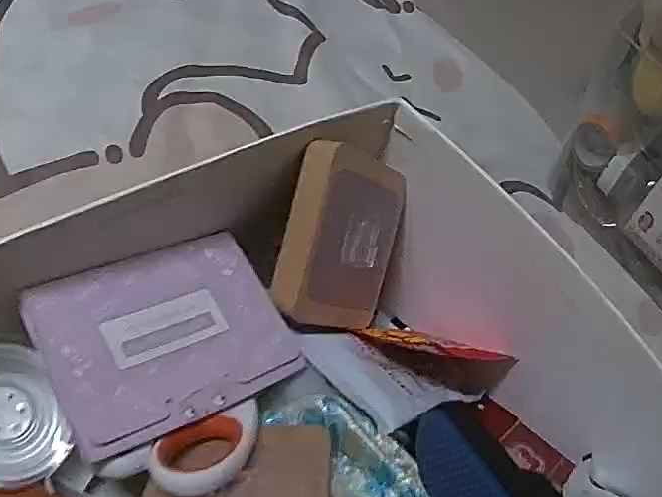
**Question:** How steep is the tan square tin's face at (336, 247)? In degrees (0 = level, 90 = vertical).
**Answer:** 52°

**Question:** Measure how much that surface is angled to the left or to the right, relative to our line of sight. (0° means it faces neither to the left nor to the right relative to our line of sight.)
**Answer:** to the right by 50°

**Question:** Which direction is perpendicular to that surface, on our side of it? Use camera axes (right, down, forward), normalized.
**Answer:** x=0.75, y=0.18, z=-0.63

